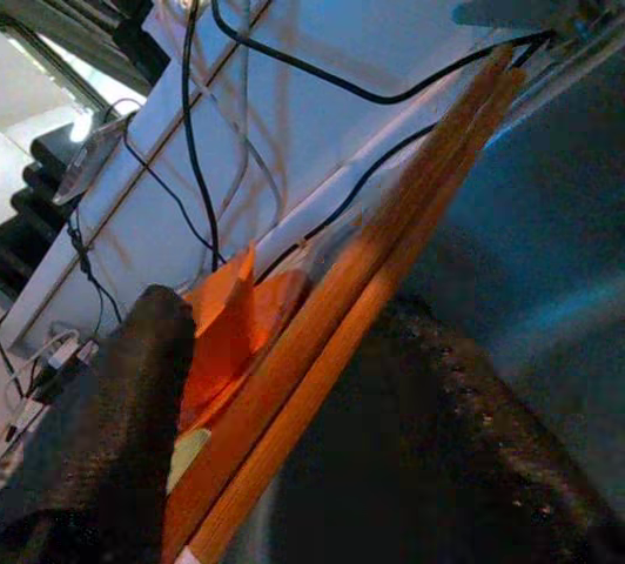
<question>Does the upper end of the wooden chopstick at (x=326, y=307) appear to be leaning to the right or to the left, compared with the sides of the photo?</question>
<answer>Right.</answer>
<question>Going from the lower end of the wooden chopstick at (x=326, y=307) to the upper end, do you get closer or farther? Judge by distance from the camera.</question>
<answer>Farther.</answer>
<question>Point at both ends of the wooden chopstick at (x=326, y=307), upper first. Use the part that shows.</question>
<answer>(x=510, y=49) and (x=151, y=551)</answer>
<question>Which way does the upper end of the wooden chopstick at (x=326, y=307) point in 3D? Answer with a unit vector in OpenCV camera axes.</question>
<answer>(0.52, -0.70, 0.49)</answer>
